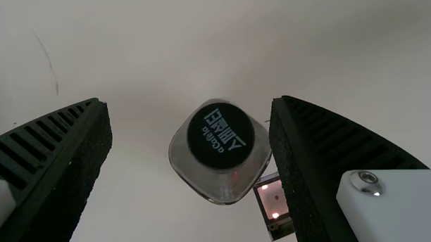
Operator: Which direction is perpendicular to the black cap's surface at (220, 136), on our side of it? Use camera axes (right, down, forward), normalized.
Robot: x=-0.03, y=-0.25, z=-0.97
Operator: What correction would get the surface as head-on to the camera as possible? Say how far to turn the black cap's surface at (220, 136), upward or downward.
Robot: Turn it 11 degrees downward.
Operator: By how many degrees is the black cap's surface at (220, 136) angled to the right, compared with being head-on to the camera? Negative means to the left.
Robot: -1
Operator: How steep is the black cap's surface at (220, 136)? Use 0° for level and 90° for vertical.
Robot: 1 degree.
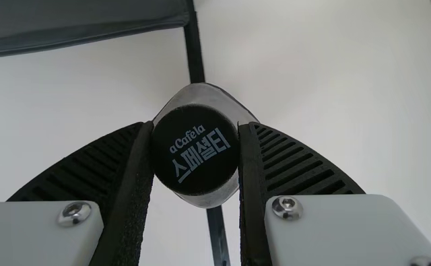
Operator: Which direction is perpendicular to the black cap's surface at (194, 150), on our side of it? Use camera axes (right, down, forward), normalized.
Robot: x=-0.08, y=0.08, z=-0.99
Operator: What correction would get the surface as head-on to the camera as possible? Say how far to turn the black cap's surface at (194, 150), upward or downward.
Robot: Turn it 9 degrees upward.
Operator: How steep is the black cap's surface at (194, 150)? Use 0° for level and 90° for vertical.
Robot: 9 degrees.
